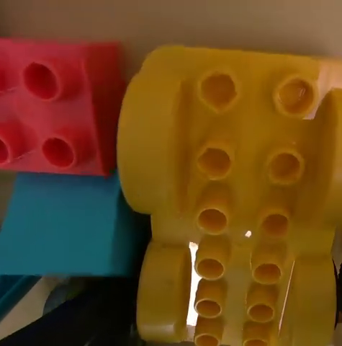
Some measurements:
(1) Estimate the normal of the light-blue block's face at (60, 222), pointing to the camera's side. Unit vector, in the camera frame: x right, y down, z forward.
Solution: x=-0.22, y=-0.16, z=-0.96
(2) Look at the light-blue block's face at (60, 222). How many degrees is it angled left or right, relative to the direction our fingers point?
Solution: right by 1°
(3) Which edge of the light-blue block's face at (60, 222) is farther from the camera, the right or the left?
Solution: the left edge
